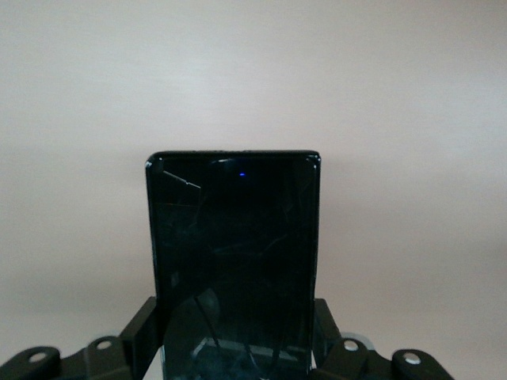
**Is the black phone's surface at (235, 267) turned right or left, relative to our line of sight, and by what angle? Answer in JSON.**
{"direction": "left", "degrees": 5}

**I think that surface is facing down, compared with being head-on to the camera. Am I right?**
yes

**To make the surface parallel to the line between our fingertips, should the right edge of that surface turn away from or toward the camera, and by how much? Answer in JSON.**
{"turn": "away", "degrees": 1}

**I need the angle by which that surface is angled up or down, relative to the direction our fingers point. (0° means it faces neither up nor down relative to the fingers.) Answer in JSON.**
{"direction": "down", "degrees": 6}

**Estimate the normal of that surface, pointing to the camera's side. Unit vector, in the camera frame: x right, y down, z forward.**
(-0.03, 0.18, -0.98)

